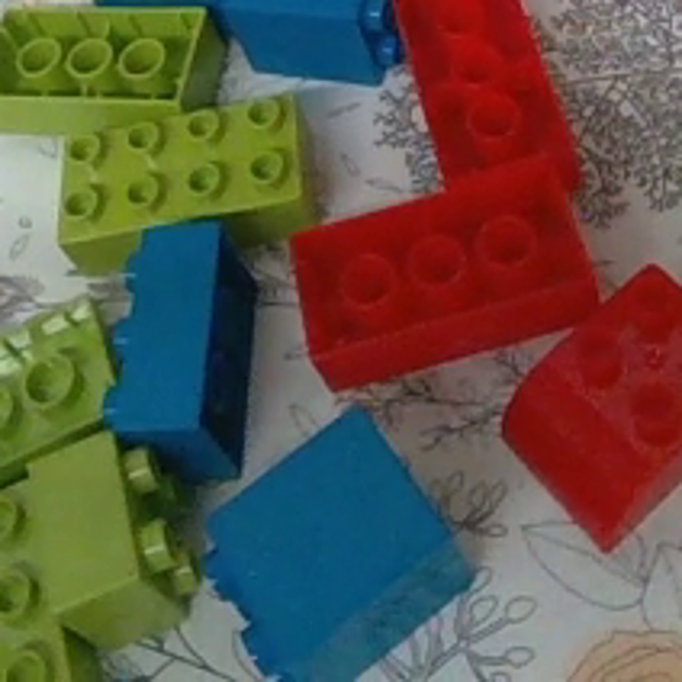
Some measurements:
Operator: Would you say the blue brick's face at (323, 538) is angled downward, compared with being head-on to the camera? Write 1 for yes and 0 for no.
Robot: 0
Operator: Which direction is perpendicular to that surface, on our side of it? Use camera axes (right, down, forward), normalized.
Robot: [-0.22, -0.35, -0.91]
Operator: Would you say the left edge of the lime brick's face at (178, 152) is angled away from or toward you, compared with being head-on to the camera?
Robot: Away.
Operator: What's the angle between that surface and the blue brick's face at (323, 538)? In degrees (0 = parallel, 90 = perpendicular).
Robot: 2 degrees.
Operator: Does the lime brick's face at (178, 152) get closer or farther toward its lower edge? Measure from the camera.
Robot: Closer.
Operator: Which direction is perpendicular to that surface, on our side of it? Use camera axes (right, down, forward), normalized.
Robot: [-0.21, -0.38, -0.90]
